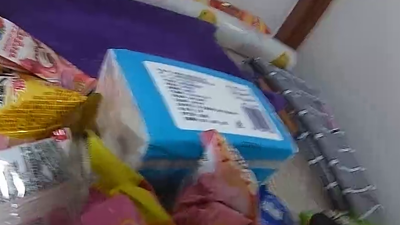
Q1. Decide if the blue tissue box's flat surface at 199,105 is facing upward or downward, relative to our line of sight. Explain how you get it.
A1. Normal (right, down, forward): x=0.53, y=-0.68, z=-0.51
Result: Up

